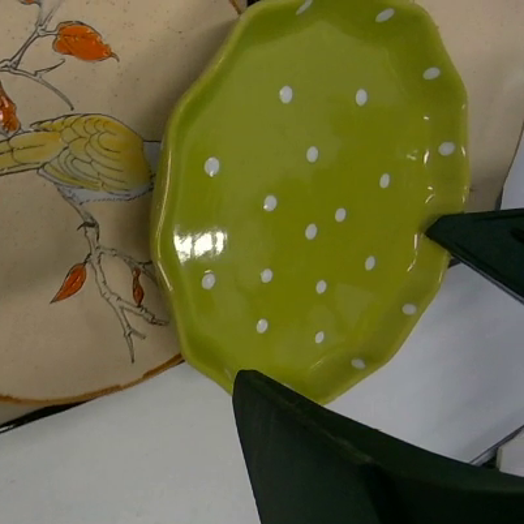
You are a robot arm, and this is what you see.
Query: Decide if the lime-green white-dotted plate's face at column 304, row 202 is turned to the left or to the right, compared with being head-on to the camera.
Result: To the right
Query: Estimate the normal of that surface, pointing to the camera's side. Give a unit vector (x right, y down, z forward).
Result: [0.64, 0.18, -0.75]
